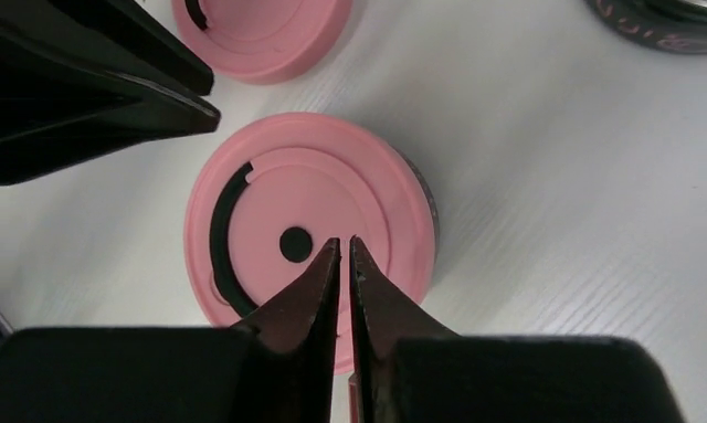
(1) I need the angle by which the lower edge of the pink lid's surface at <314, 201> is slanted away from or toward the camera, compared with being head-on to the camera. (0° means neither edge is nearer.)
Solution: away by 4°
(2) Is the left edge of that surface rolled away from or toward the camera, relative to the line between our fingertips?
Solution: away
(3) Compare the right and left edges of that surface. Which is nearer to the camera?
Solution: right
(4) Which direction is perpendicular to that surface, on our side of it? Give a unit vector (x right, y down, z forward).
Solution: [-0.33, 0.09, -0.94]
